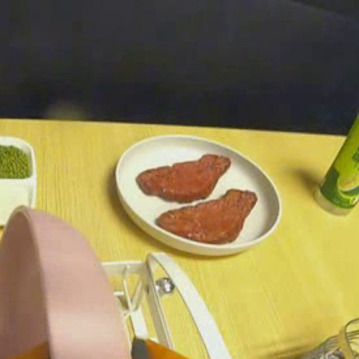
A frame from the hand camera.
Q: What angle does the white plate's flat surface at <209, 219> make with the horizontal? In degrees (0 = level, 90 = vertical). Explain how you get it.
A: Normal (right, down, forward): x=0.26, y=-0.71, z=-0.66
Up: x=0.25, y=-0.74, z=-0.63
Result: 3 degrees
